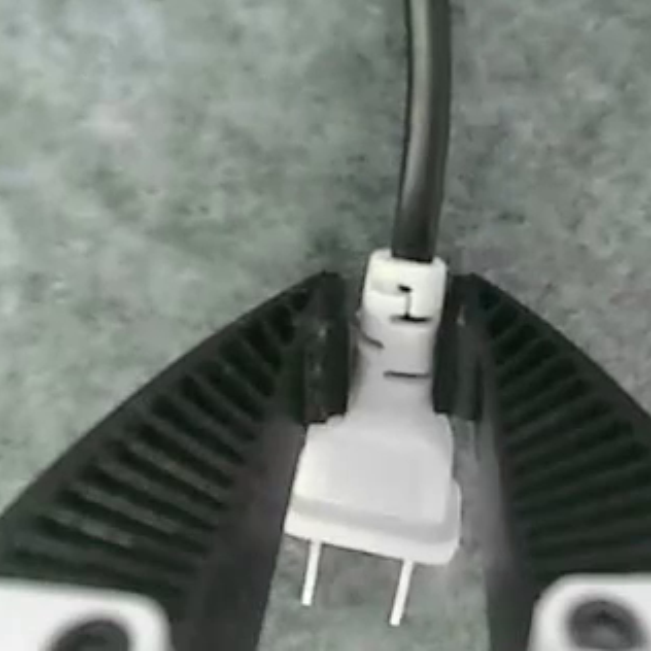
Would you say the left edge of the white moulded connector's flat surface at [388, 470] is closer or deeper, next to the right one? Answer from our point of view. deeper
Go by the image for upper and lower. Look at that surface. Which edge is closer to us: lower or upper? upper
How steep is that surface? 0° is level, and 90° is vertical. 12°
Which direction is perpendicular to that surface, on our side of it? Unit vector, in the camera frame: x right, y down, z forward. (-0.20, 0.32, -0.93)
